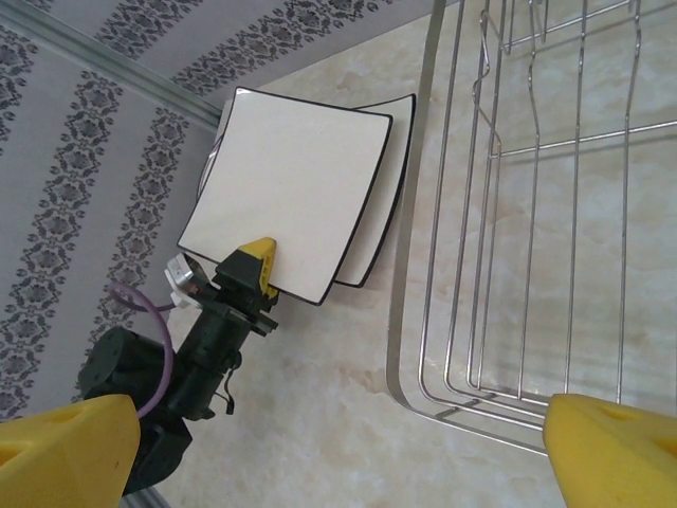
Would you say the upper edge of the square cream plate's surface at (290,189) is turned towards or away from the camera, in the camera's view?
away
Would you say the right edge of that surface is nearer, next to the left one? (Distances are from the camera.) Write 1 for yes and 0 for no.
1
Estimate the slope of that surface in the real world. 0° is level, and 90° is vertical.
21°
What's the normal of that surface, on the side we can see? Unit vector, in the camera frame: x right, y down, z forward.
x=-0.40, y=-0.17, z=-0.90
